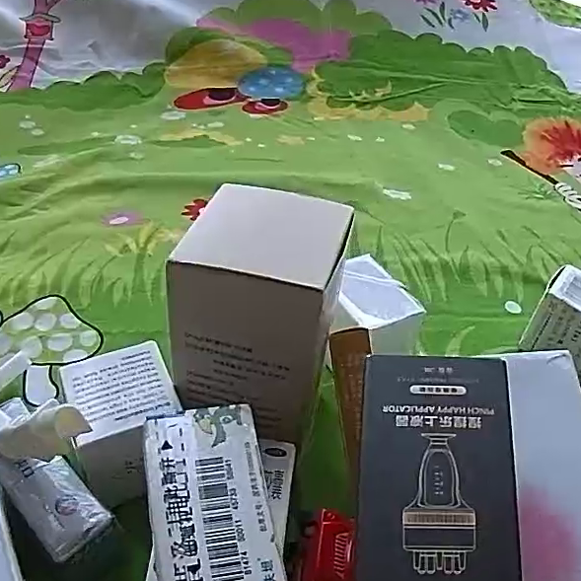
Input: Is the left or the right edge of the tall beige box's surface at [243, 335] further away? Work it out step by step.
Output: Normal (right, down, forward): [-0.25, 0.57, -0.78]
Result: the left edge
